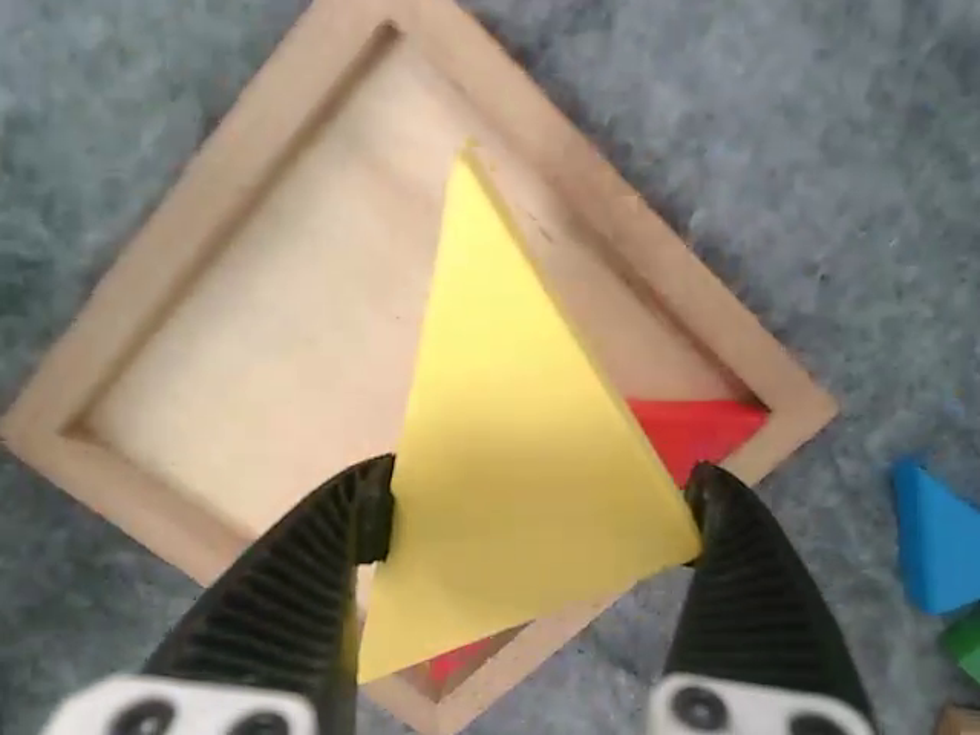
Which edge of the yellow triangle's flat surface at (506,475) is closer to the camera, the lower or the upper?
The upper edge.

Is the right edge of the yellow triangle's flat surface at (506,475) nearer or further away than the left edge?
Nearer.

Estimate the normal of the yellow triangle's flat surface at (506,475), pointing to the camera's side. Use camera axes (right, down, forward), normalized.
(-0.27, 0.34, -0.90)

